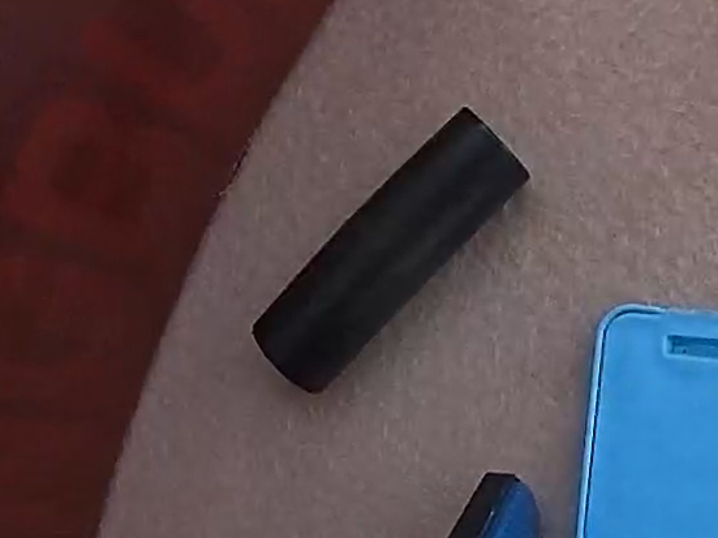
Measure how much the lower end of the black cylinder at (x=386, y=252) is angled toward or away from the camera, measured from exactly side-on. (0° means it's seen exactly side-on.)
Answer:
away from the camera by 8 deg
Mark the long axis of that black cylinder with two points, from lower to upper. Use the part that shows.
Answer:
(x=278, y=370) and (x=500, y=140)
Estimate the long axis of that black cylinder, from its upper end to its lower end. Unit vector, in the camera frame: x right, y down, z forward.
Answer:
[-0.69, 0.70, 0.17]
